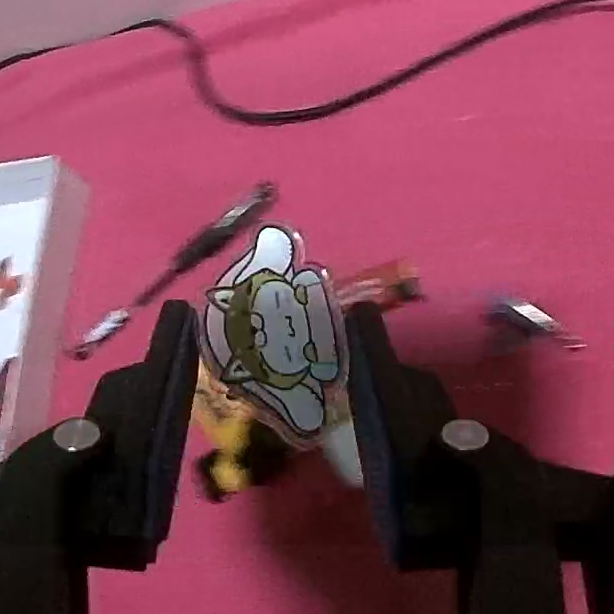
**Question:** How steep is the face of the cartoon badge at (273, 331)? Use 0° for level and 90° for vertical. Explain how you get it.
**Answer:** Normal (right, down, forward): x=0.11, y=-0.31, z=-0.94
Up: x=-0.43, y=-0.24, z=-0.87
Result: 32°

